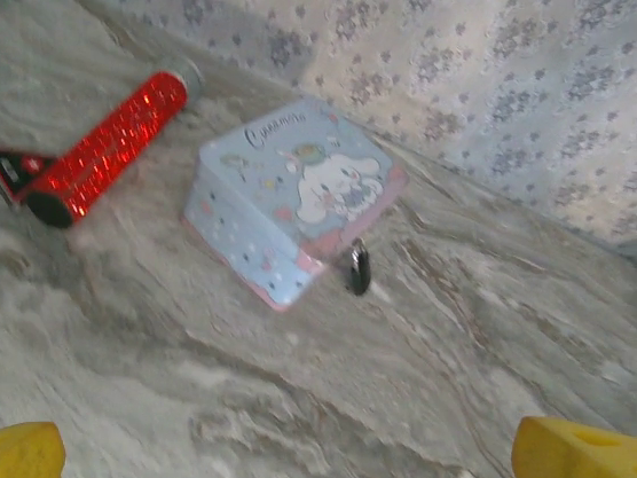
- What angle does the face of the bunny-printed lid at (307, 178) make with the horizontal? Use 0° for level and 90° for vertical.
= 1 degree
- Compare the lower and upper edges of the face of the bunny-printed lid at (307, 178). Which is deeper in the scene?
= the upper edge
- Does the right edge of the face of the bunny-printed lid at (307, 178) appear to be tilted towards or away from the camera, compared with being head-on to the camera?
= away from the camera
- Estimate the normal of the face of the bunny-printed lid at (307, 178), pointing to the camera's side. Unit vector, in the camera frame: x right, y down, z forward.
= (0.45, -0.58, -0.68)
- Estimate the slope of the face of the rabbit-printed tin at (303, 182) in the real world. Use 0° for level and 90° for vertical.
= 1 degree
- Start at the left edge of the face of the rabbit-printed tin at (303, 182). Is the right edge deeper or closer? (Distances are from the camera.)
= deeper
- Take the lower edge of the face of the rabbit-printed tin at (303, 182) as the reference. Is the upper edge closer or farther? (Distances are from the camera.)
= farther
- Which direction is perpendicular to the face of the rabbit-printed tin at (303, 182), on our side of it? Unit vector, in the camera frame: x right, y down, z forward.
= (0.45, -0.58, -0.68)
